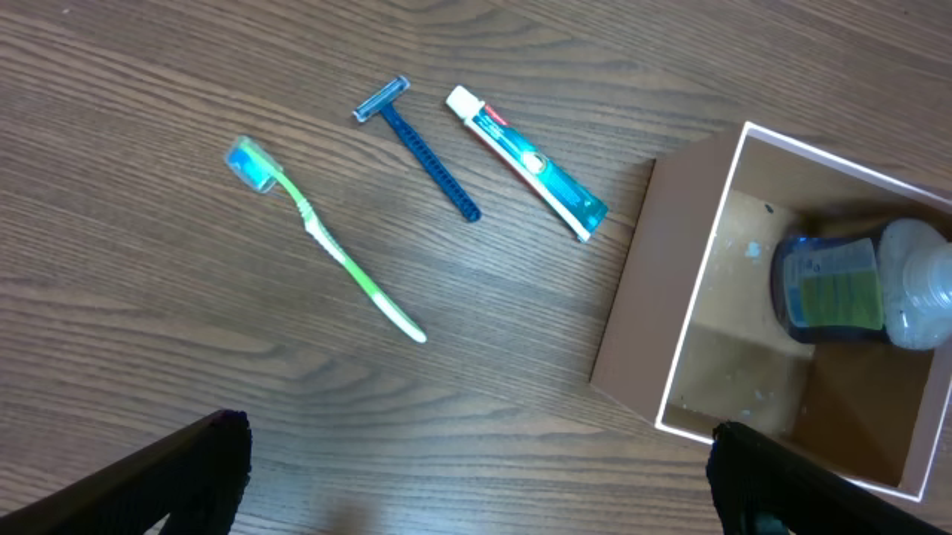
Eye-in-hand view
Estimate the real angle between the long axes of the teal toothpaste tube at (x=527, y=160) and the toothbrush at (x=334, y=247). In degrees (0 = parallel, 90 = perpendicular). 11°.
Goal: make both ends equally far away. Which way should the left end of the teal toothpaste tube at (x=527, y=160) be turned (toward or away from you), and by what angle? Turn it away from me by 9°.
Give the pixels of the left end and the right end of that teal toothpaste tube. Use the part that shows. (x=452, y=92) and (x=600, y=226)
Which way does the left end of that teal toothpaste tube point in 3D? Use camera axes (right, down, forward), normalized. [-0.76, -0.62, -0.21]
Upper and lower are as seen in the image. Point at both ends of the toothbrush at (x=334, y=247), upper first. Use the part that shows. (x=237, y=138) and (x=421, y=344)
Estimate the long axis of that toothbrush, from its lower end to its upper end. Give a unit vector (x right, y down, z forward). [-0.65, -0.75, -0.12]
